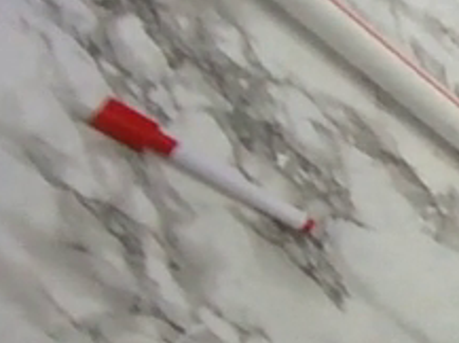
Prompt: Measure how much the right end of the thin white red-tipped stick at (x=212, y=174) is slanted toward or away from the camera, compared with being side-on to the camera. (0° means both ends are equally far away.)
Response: away by 5°

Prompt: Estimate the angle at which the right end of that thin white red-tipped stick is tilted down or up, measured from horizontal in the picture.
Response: down by 30°

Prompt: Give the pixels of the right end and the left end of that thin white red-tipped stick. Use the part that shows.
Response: (x=314, y=233) and (x=97, y=108)

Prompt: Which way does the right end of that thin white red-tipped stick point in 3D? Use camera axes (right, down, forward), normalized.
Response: [0.82, 0.56, 0.09]

